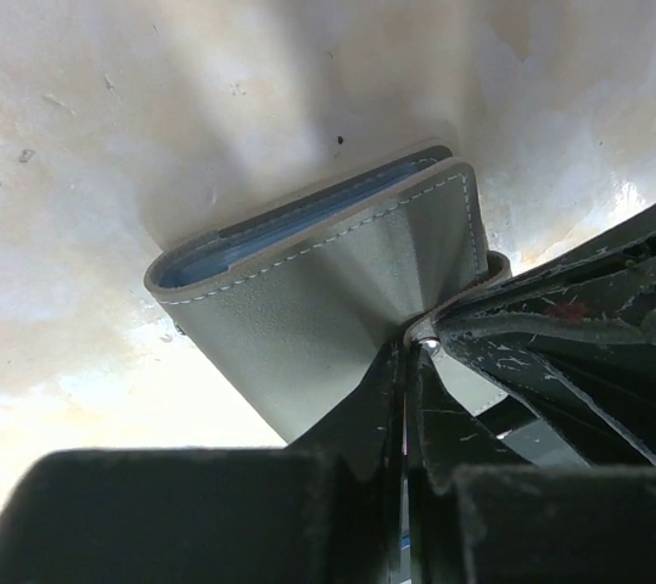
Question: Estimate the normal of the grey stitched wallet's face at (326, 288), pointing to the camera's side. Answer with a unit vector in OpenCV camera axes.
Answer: (0.28, 0.63, -0.72)

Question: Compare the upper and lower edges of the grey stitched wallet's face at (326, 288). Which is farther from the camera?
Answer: The lower edge

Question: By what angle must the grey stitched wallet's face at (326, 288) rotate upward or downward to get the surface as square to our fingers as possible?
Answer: Turn it downward by 7 degrees

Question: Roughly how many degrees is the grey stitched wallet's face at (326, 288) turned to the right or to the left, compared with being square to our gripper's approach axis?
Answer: To the right by 22 degrees

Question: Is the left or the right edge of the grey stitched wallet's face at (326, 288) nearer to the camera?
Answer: The left edge

